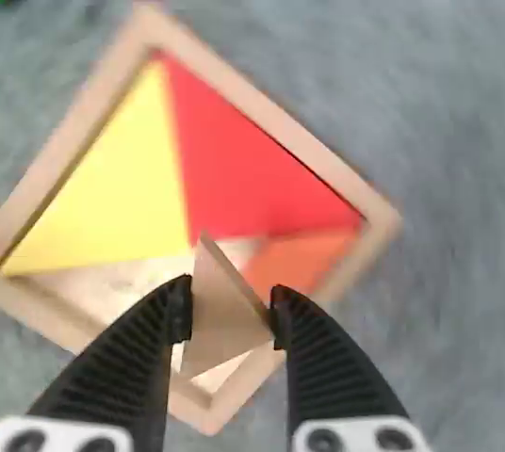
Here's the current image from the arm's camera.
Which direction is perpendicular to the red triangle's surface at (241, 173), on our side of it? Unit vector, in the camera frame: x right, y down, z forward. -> (0.12, 0.24, -0.96)
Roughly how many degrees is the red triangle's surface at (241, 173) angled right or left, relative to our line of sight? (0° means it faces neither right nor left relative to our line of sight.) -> 5° right
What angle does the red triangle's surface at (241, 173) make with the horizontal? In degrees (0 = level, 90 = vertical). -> 2°
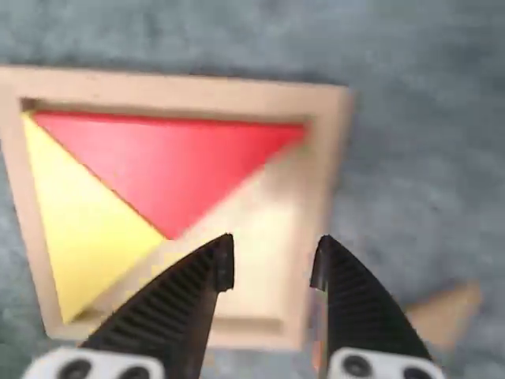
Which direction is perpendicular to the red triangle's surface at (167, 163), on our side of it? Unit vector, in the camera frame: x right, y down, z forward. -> (-0.05, 0.42, -0.91)
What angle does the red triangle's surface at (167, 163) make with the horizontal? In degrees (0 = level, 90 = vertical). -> 1°
